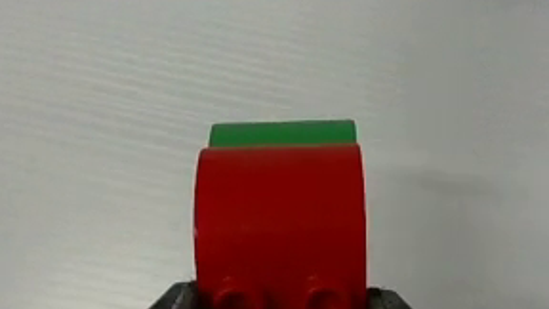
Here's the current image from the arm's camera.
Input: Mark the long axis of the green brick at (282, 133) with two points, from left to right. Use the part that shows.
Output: (208, 136) and (355, 131)
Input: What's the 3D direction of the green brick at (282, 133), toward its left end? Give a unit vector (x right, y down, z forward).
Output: x=-1.00, y=0.03, z=-0.02
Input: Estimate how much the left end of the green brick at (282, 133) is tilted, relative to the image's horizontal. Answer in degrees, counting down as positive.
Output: 2
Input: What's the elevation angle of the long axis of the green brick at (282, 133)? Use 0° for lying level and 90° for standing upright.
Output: 17°
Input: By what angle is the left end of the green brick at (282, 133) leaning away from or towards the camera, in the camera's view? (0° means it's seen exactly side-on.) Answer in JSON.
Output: {"direction": "towards", "degrees": 2}
